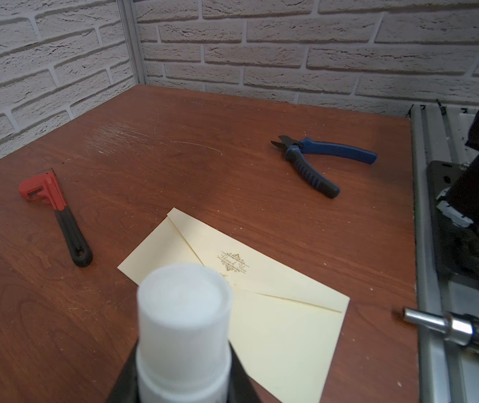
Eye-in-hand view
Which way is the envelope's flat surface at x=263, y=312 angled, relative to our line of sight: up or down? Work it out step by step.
Normal (right, down, forward): x=0.06, y=-0.73, z=-0.68
Result: up
